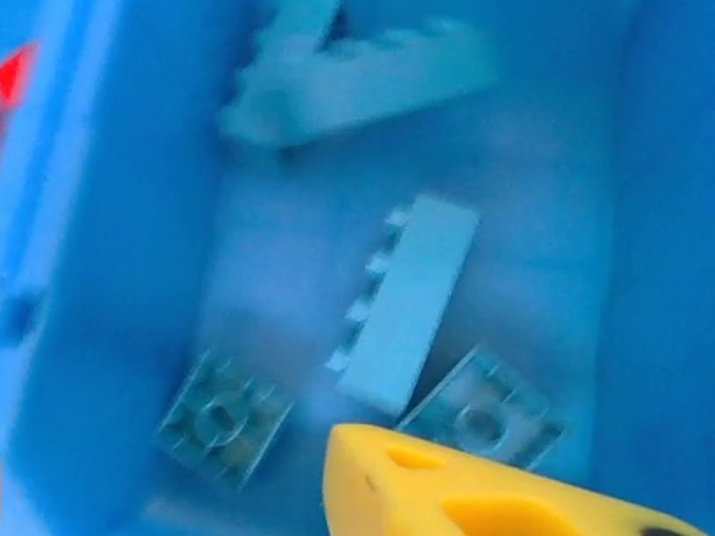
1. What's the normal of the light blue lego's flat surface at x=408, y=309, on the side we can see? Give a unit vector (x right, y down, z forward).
[-0.08, -0.23, -0.97]
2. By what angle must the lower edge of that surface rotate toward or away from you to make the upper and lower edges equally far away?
turn it away from me by 10 deg
